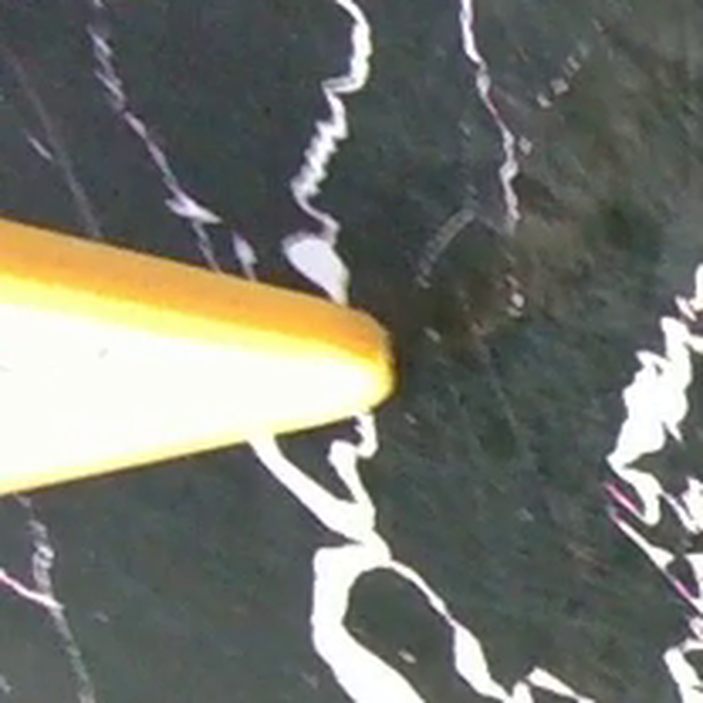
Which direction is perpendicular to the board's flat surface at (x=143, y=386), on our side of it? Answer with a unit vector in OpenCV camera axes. [0.02, 0.93, -0.36]
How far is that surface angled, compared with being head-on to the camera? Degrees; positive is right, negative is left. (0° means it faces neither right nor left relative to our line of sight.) 0
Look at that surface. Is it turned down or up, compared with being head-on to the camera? down
